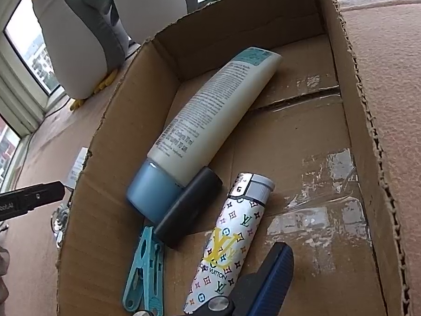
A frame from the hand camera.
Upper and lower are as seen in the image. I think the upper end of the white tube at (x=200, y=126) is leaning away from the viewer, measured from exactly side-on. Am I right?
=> yes
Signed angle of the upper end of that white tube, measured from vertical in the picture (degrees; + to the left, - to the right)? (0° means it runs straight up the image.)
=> -39
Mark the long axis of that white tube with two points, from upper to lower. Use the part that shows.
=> (x=272, y=48) and (x=139, y=212)
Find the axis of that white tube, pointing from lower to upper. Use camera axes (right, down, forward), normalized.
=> x=0.61, y=-0.78, z=0.14
